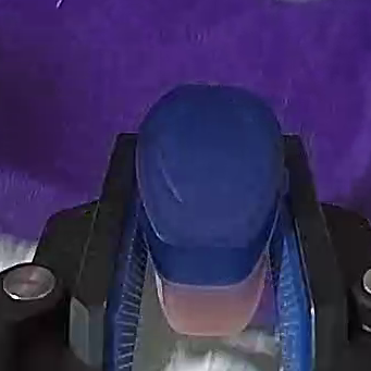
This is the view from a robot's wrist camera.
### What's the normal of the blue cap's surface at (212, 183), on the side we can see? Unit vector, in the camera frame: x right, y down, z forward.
(-0.06, -0.36, -0.93)

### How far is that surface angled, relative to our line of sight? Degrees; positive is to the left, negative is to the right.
1

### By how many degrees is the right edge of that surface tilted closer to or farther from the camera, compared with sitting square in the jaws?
2° closer to the camera.

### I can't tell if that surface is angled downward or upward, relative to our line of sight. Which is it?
Upward.

